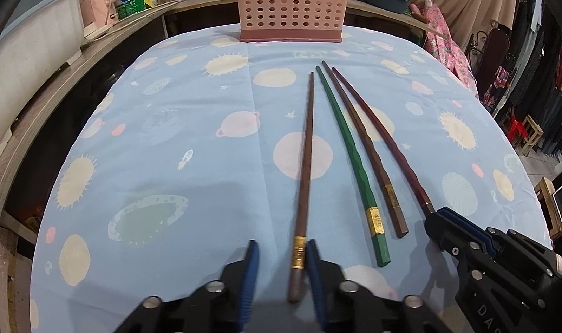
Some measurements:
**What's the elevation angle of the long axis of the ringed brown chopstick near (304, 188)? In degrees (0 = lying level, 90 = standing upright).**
0°

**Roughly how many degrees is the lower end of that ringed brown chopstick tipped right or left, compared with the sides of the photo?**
5° left

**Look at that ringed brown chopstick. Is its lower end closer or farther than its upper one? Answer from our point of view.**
Closer

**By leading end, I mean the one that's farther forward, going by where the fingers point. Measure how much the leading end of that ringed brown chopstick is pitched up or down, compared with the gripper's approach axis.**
44° up

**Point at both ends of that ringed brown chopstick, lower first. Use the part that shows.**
(293, 304) and (311, 72)

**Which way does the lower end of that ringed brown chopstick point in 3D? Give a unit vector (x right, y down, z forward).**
(-0.12, 0.79, -0.60)

